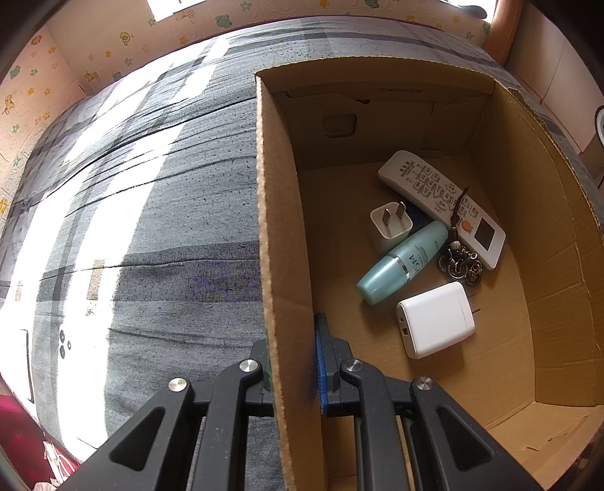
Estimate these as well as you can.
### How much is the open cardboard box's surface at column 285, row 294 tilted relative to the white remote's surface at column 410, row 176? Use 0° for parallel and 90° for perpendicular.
74°

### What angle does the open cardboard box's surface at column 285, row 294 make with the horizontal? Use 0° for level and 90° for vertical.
74°

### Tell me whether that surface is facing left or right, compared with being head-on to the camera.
right

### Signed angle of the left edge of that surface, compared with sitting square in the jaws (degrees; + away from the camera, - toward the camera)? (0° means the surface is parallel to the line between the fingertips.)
-66

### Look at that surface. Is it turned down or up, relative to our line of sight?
up

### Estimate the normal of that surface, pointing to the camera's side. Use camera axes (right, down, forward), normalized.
(0.93, -0.25, -0.29)

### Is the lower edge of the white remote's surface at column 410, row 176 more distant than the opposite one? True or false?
false

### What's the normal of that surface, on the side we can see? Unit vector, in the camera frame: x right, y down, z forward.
(-0.10, -0.36, -0.93)

